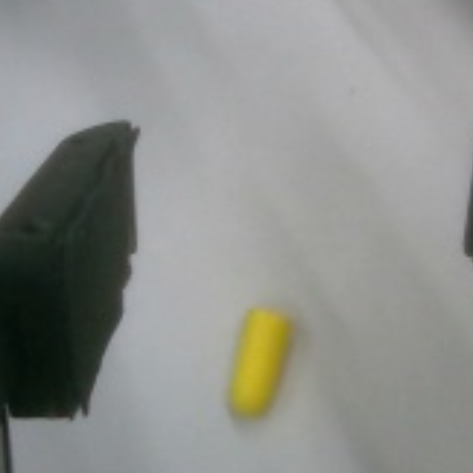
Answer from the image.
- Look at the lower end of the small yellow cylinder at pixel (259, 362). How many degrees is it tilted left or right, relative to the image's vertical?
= 14° left.
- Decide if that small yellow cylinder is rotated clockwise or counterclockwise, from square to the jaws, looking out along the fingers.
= Clockwise.
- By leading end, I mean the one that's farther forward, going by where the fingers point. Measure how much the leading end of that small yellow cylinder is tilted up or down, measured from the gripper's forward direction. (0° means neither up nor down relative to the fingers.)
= 50° up.
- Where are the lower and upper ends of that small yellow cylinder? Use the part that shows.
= (245, 417) and (272, 310)
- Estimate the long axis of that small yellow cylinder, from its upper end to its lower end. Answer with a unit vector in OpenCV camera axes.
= (-0.27, 0.94, -0.19)
